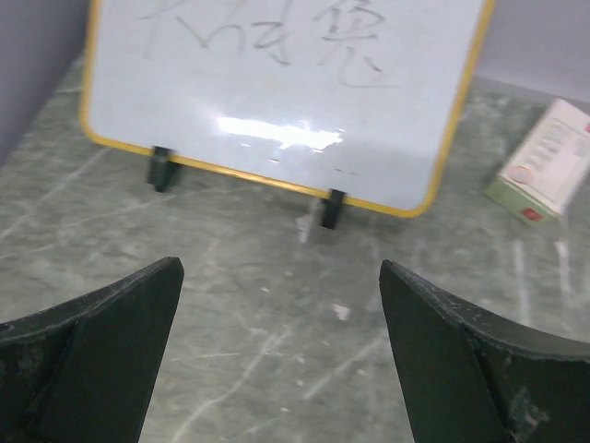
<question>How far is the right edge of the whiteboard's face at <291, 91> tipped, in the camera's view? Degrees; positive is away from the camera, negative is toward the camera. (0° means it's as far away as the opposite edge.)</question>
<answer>-5</answer>
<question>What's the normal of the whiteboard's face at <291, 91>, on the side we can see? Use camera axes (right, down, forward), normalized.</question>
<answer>(-0.08, 0.17, -0.98)</answer>
